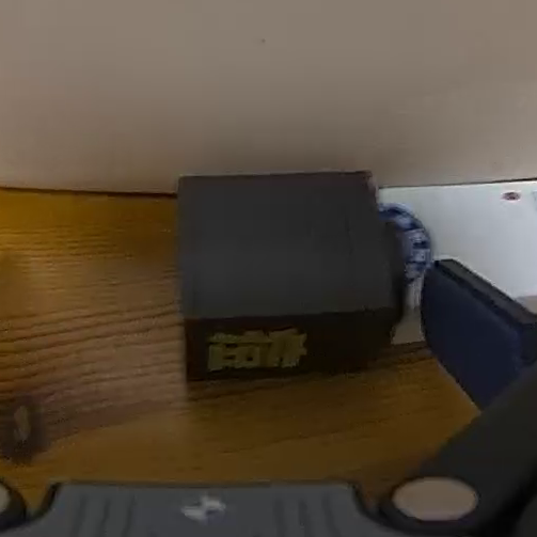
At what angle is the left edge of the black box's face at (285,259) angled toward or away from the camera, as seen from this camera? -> 6° toward
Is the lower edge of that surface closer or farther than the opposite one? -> closer
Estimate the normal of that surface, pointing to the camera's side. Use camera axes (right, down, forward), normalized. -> [0.07, -0.45, -0.89]
